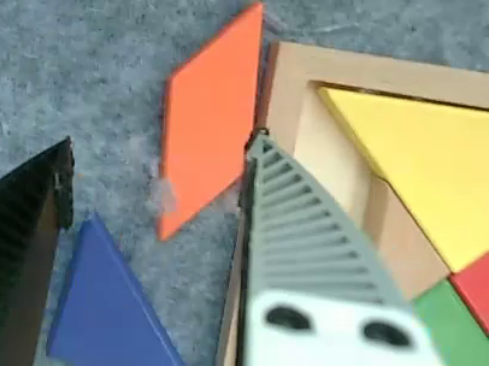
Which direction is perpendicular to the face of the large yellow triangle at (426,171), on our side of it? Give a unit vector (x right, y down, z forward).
[0.25, 0.25, -0.94]
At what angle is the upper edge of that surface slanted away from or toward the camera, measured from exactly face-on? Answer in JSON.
{"direction": "toward", "degrees": 14}
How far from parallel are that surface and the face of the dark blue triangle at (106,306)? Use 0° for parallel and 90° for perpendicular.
2°.
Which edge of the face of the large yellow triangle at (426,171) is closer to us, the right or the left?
Left.
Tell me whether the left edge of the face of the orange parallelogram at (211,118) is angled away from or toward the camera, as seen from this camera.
Toward.
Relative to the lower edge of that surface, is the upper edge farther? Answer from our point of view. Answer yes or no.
No.
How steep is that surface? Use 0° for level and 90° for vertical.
0°.
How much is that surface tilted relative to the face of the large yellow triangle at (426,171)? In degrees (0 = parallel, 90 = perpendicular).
1°.
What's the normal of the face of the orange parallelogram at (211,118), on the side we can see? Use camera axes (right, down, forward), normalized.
[0.25, 0.27, -0.93]
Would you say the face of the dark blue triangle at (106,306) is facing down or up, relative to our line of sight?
Down.
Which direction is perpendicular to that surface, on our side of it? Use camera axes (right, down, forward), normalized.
[0.27, 0.26, -0.93]
